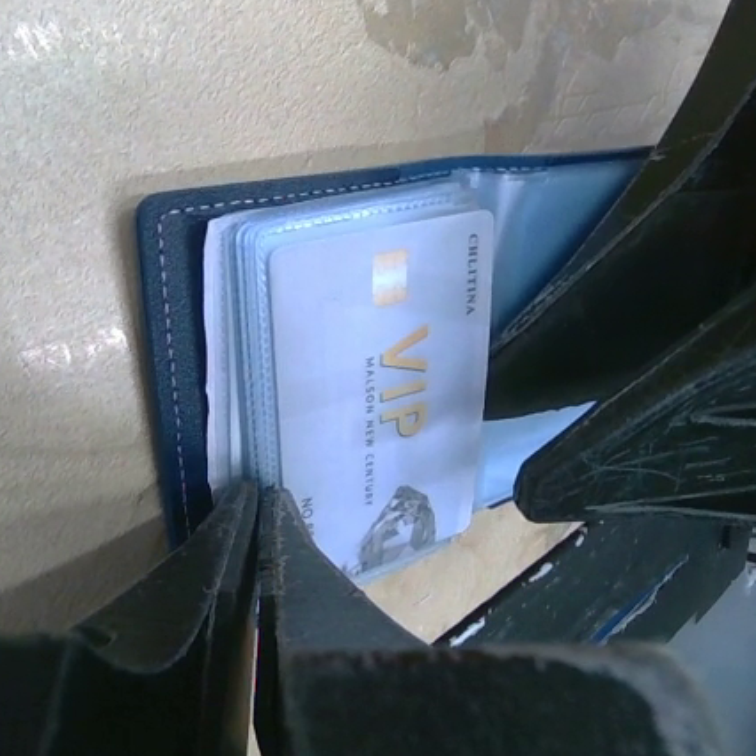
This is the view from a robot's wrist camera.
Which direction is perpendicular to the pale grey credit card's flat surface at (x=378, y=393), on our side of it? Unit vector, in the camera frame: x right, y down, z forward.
x=0.57, y=0.36, z=-0.74
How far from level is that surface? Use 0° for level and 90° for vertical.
11 degrees
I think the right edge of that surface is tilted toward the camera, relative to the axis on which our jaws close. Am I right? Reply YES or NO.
NO
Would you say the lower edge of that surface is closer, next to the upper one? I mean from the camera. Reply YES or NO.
NO
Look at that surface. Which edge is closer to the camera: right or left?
the left edge
